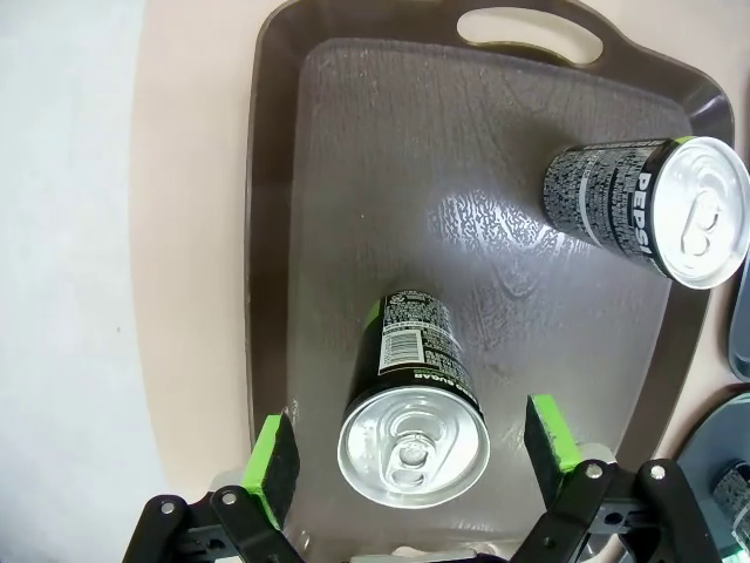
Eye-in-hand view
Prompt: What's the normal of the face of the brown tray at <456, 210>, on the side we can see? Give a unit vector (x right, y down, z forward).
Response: x=-0.04, y=0.28, z=-0.96

